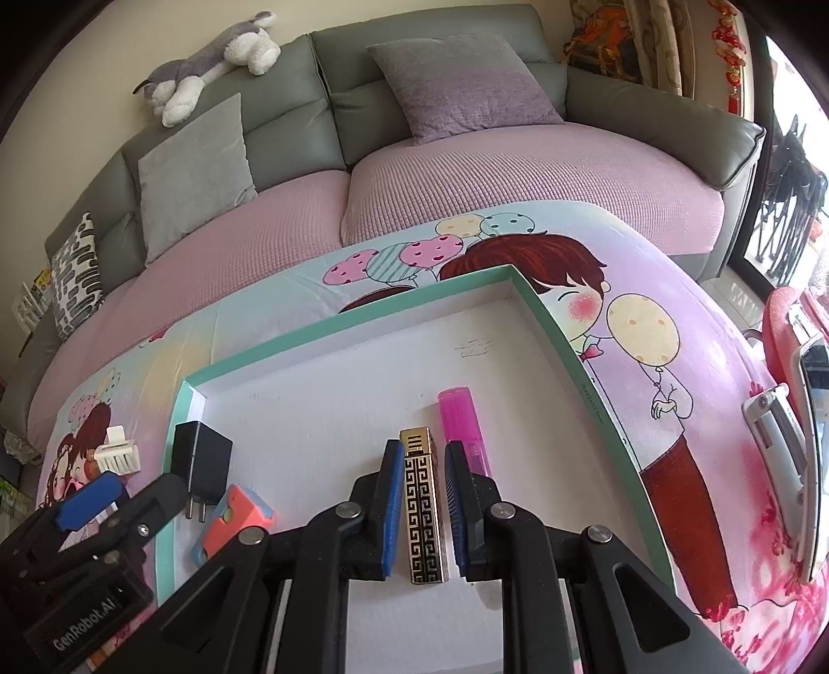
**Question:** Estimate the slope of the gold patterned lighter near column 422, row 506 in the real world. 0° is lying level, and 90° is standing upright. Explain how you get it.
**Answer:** Ends: lower column 428, row 583; upper column 417, row 427
Axis, upper to lower (right, down, forward): [0.05, 0.76, -0.65]
Up: [-0.24, -0.66, -0.71]
Result: 3°

